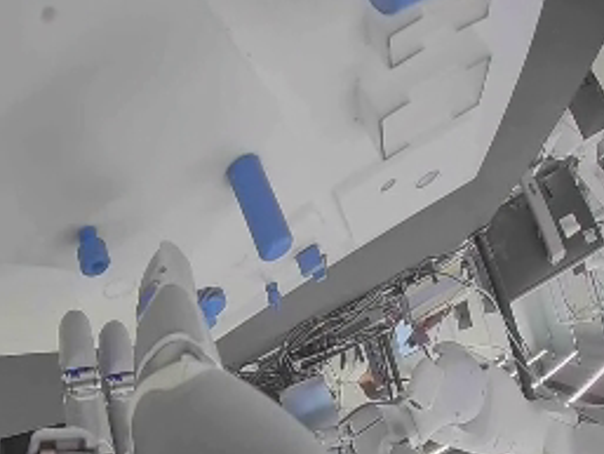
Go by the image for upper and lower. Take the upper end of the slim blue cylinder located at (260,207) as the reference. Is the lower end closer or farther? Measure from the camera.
Closer
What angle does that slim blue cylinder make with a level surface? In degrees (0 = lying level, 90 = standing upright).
89°
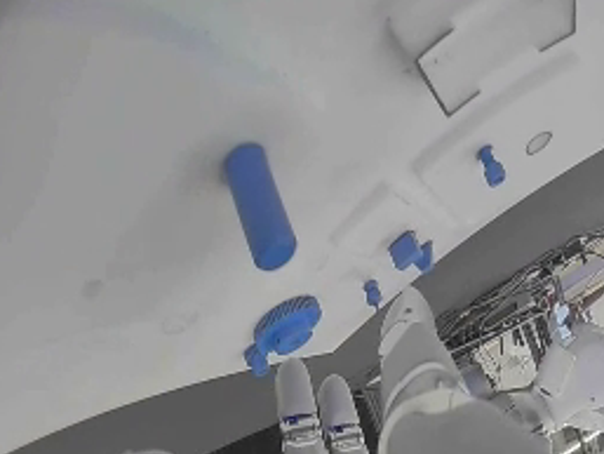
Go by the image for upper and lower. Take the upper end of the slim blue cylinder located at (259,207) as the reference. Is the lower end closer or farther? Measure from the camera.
Closer
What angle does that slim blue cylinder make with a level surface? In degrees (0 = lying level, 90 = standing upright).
86°
